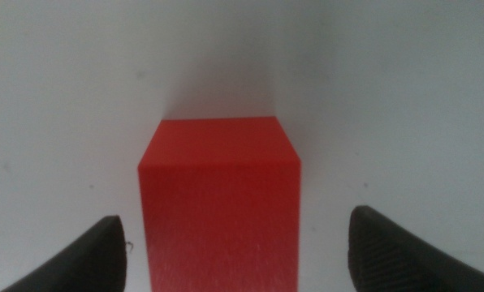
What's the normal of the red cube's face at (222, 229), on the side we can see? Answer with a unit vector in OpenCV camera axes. (0.06, 0.27, -0.96)
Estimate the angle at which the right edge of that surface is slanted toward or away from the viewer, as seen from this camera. 1° away from the viewer
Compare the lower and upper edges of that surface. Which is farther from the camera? The lower edge
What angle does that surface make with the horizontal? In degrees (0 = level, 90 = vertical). 1°
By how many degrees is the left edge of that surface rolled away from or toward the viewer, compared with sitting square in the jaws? 1° toward the viewer
